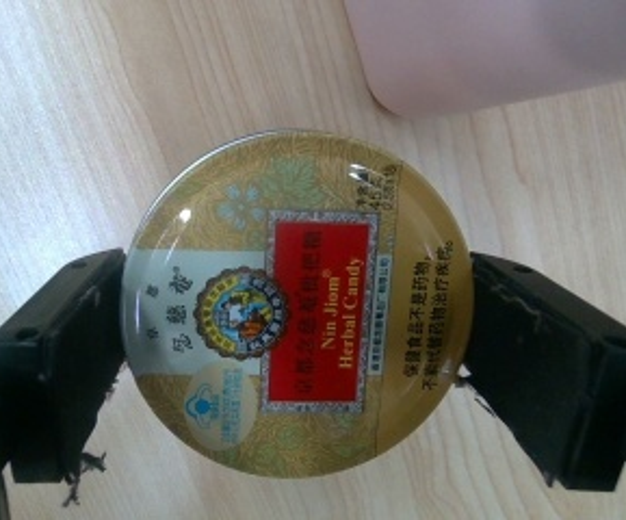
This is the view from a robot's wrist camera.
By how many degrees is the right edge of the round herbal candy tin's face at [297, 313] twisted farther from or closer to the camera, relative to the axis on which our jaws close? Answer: farther by 2°
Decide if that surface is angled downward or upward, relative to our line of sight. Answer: down
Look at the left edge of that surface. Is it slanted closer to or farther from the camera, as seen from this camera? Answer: closer
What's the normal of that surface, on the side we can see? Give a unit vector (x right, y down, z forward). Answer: x=0.18, y=0.19, z=-0.96
